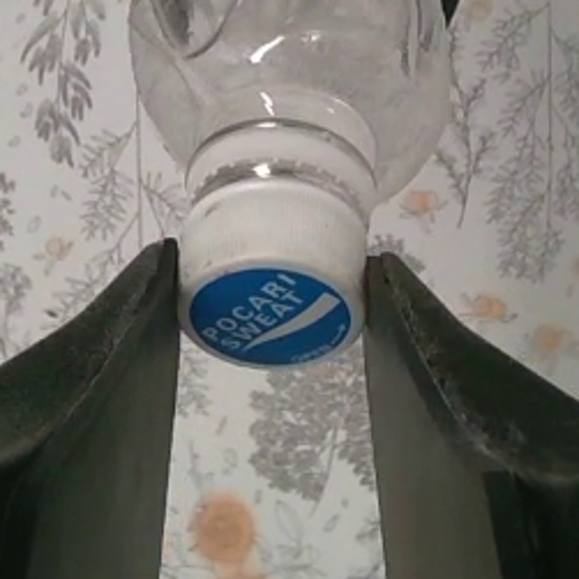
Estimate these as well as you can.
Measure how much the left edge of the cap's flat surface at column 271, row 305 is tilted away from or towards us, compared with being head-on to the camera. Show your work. Normal (right, down, forward): (0.00, 0.71, -0.71)
Result: 1° away
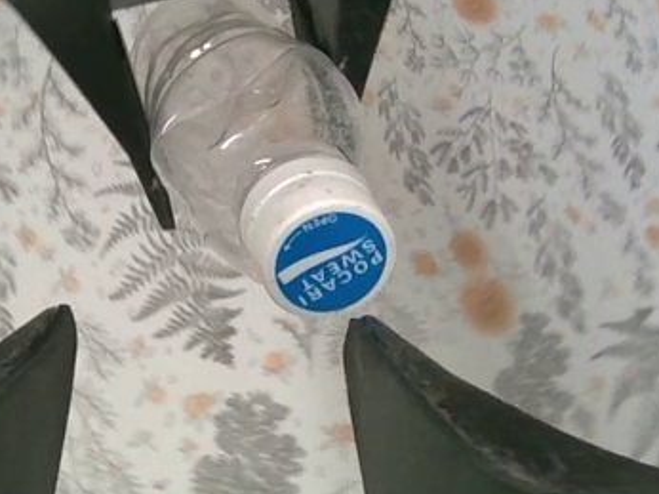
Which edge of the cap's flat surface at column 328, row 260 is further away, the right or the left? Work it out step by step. Normal (right, down, forward): (0.29, 0.46, -0.84)
Result: Right
